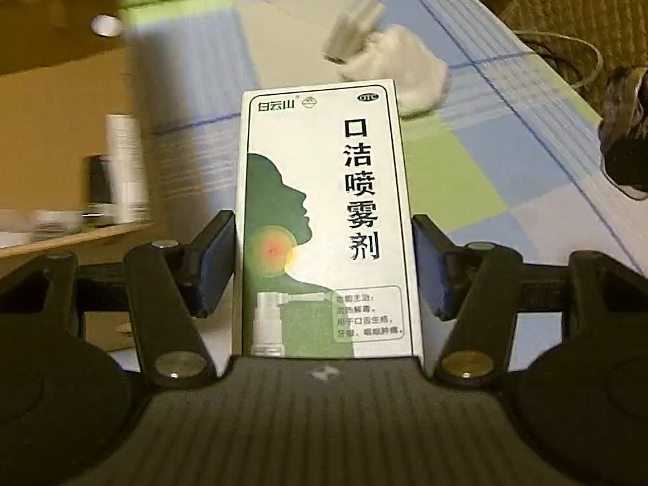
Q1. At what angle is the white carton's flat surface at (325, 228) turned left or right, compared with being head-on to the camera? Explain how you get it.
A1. Normal (right, down, forward): [-0.09, -0.27, -0.96]
Result: 5 deg left

